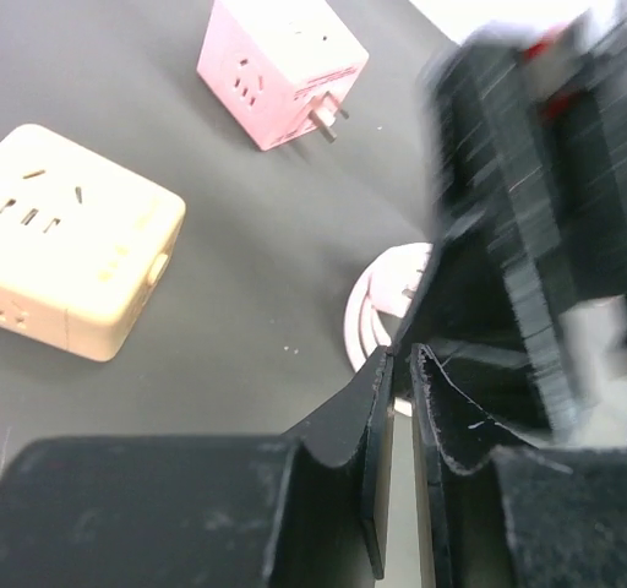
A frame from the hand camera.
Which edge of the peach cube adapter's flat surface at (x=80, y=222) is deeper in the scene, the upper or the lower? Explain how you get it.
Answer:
Normal (right, down, forward): (0.38, -0.38, -0.84)
Result: upper
